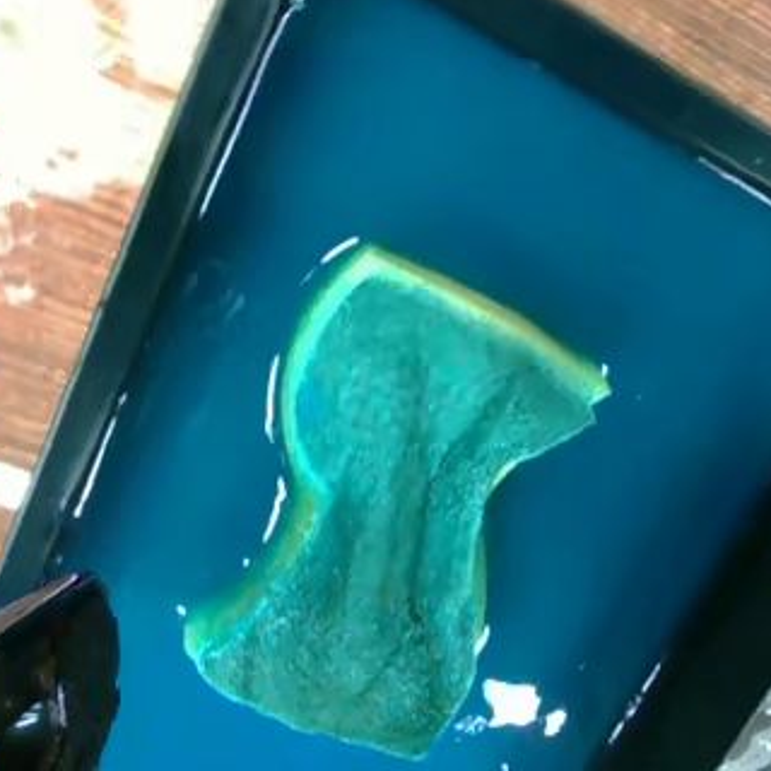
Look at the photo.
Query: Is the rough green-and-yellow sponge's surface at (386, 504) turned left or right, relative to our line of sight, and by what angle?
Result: 0 degrees
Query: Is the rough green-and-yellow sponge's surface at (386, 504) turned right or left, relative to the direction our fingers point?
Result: right
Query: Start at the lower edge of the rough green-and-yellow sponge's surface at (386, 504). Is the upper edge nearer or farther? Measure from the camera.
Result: nearer
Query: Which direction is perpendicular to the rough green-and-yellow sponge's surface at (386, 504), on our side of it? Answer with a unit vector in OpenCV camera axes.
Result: x=-0.01, y=0.35, z=-0.94
